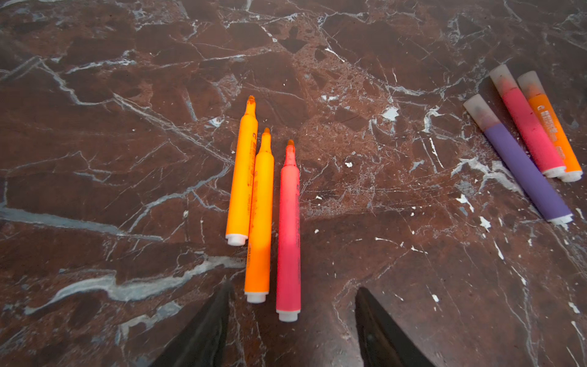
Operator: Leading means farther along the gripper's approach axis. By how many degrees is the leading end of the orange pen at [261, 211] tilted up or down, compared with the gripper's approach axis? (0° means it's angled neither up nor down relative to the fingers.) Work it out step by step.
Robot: Ends: upper [266, 128]; lower [256, 303]
Axis, lower to upper (right, down, forward): (0.00, -0.93, 0.38)
Fingers: (-0.02, -0.45, 0.89)
Result: Up by 41 degrees.
